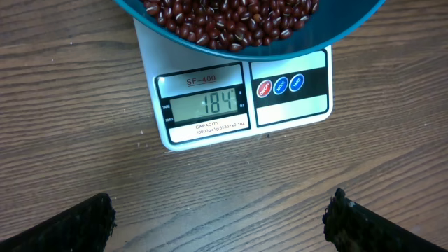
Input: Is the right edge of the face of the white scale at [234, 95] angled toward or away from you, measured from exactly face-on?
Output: Away.
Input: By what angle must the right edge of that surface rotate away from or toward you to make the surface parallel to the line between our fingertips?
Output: Turn it 10° toward me.
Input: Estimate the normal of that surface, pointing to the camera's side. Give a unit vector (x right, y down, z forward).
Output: (0.17, 0.22, -0.96)
